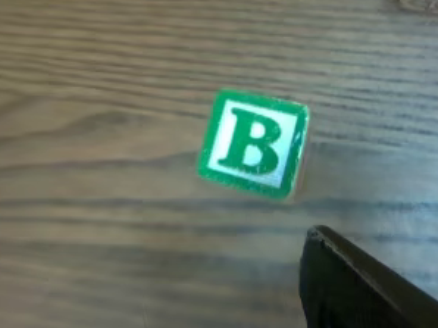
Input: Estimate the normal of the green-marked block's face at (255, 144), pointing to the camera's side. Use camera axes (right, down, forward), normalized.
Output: (-0.20, -0.13, -0.97)
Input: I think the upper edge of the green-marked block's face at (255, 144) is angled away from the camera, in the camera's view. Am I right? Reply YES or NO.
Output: YES
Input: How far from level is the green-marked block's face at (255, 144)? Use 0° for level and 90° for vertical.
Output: 1°
